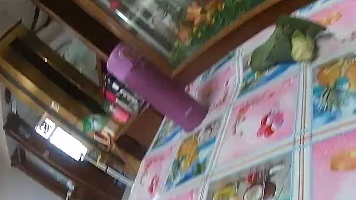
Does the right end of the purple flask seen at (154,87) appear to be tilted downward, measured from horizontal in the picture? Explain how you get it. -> Ends: right (199,123); left (111,52)
Result: Yes
